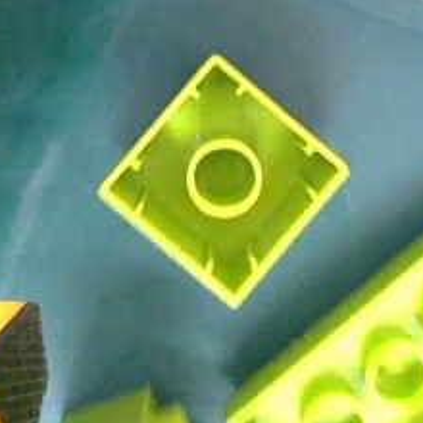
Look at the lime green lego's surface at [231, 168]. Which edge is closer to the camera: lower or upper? upper
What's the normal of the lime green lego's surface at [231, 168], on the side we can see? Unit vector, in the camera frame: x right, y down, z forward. x=-0.05, y=0.27, z=-0.96
